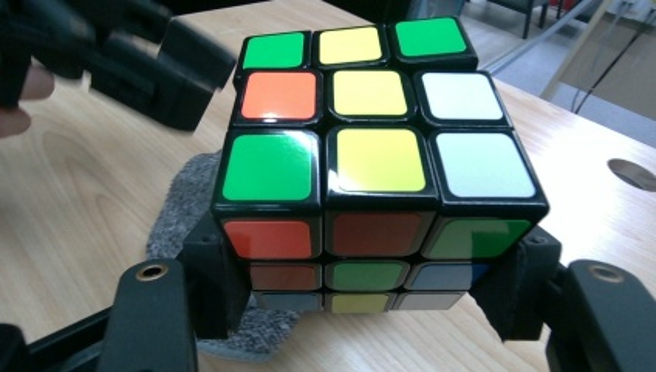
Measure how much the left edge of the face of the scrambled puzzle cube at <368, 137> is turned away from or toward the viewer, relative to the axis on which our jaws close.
0 degrees.
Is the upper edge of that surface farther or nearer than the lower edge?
Farther.
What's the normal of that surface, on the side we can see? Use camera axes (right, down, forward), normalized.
[0.00, -0.52, -0.86]
